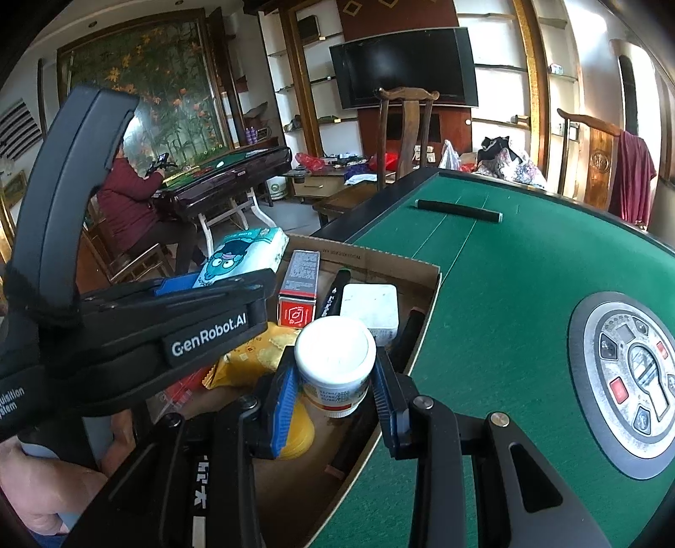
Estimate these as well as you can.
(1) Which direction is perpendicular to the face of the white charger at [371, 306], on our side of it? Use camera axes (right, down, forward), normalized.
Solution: (-0.05, -0.79, -0.62)
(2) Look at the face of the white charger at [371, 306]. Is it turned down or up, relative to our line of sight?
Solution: Up
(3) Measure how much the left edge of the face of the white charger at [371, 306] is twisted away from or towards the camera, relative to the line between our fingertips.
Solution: Away by 3°
